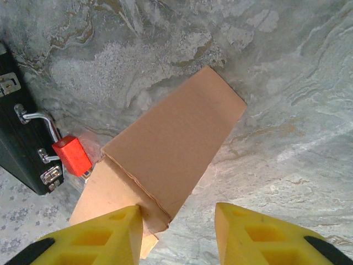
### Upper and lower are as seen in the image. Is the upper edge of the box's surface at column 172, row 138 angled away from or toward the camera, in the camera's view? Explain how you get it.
Normal (right, down, forward): x=0.47, y=-0.45, z=-0.76
Result: Away from the camera

